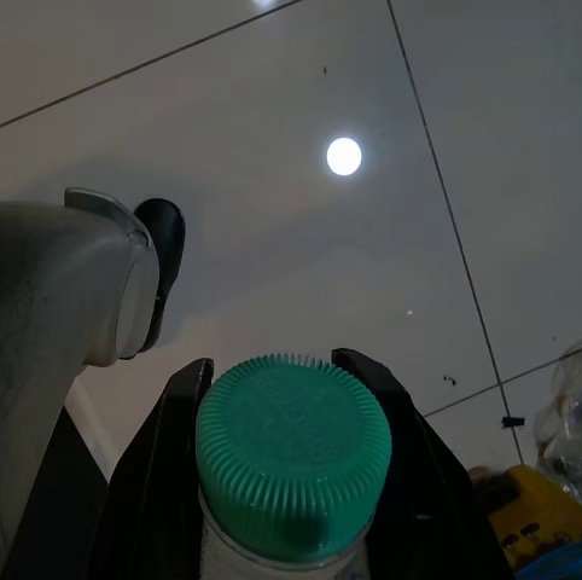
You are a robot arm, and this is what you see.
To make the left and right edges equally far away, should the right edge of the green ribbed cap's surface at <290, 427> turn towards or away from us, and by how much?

turn it 7 degrees towards us

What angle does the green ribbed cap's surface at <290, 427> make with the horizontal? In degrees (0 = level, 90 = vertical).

60 degrees

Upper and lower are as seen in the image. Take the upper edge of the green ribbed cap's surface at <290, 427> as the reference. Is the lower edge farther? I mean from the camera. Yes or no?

no

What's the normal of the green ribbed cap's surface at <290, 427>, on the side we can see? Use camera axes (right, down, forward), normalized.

(0.09, -0.76, -0.65)

